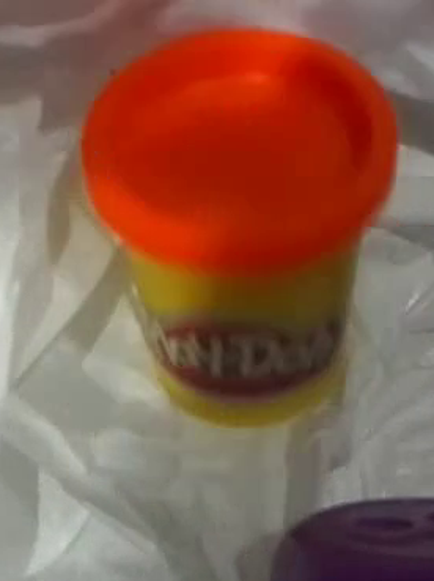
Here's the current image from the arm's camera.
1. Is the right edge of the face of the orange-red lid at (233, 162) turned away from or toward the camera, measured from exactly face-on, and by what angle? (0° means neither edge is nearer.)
1° away
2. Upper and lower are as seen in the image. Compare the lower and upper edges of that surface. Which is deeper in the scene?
upper
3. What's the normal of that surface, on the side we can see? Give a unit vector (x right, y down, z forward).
[0.01, -0.45, -0.90]
